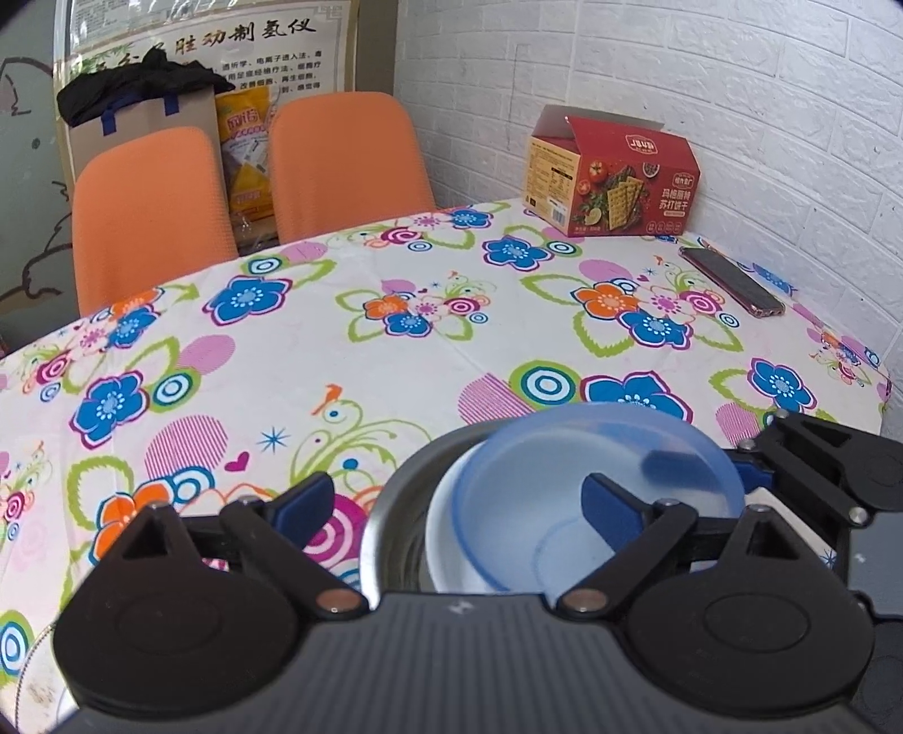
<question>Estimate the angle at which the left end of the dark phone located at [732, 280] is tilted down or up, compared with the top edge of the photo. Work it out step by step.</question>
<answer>Ends: left [682, 243]; right [779, 319]
Result: Up by 38 deg.</answer>
